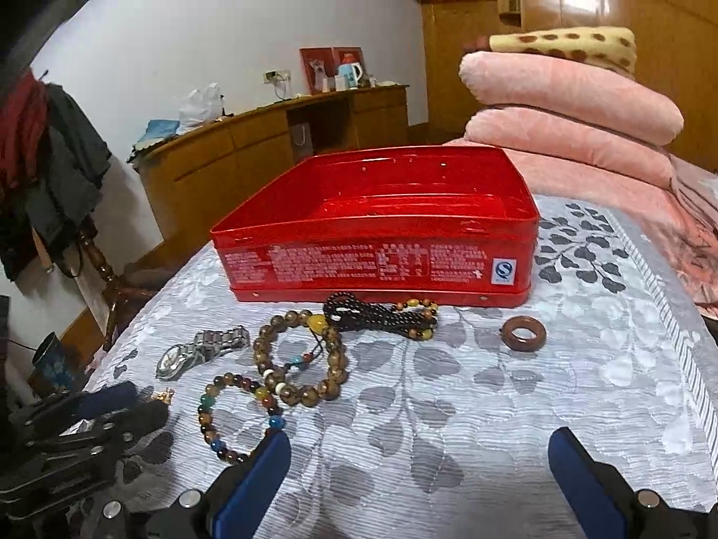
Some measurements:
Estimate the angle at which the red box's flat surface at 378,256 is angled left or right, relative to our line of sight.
14 degrees left

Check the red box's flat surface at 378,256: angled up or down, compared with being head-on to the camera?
down

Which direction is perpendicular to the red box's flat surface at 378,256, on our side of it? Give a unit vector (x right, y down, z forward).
x=-0.26, y=0.53, z=-0.81

